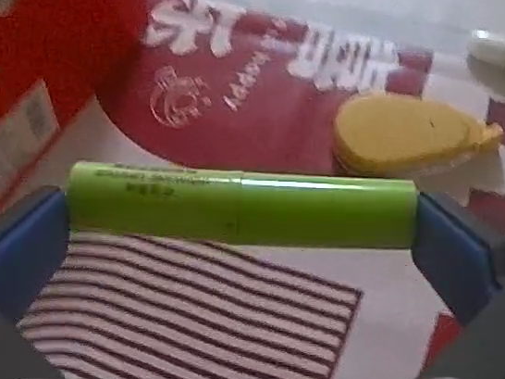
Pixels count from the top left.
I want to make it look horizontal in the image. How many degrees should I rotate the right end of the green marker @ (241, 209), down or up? Turn it up by 4 deg.
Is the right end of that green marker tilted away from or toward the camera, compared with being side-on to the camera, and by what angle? Toward by 3 deg.
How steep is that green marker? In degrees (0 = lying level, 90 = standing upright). 3 deg.
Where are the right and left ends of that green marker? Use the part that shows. (416, 217) and (65, 194)
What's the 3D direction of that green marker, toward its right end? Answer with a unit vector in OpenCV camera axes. [1.00, 0.06, -0.03]
